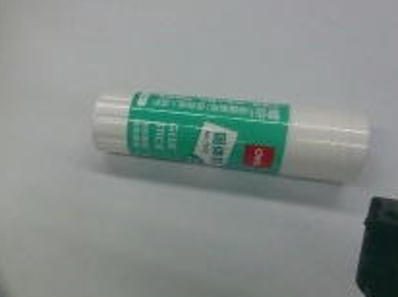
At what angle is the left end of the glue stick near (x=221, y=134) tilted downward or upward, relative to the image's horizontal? Up by 7 degrees
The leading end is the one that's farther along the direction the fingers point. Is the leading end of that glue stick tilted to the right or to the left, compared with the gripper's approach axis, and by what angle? Left by 73 degrees
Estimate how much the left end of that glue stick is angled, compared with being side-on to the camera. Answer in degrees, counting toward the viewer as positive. -3
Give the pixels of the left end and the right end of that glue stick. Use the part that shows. (x=94, y=119) and (x=365, y=150)
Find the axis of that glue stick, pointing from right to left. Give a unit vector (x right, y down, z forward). (-0.99, -0.13, 0.09)
